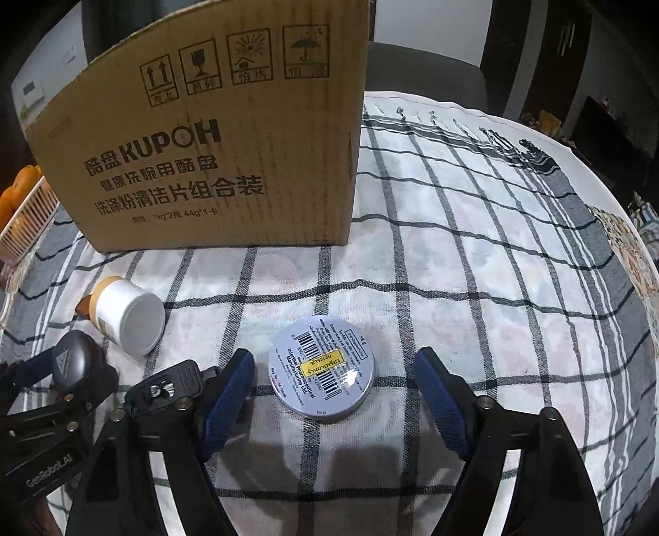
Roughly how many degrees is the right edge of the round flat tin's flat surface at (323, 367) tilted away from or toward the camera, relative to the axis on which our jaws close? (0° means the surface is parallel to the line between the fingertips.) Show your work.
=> Normal (right, down, forward): (-0.02, -0.58, -0.82)
Line between the fingertips: (1.00, 0.00, -0.01)
Result: 1° toward.
